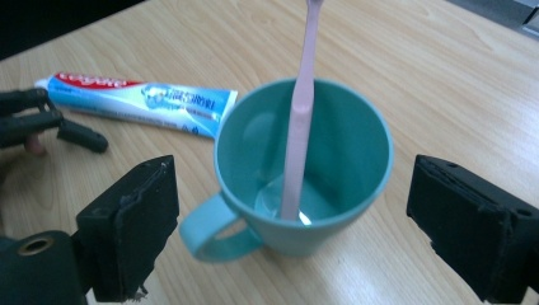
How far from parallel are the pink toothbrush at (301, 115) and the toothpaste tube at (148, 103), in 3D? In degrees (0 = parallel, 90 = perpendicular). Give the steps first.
Ends: upper (315, 0); lower (287, 219)
Axis, lower to upper (right, down, forward): (0.10, -0.97, -0.21)
Other ends: right (234, 118); left (36, 84)
Other axis, left to right: (0.98, 0.18, -0.07)
Result: 87°

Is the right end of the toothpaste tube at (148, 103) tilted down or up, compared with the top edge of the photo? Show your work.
Ends: right (234, 118); left (36, 84)
Result: down

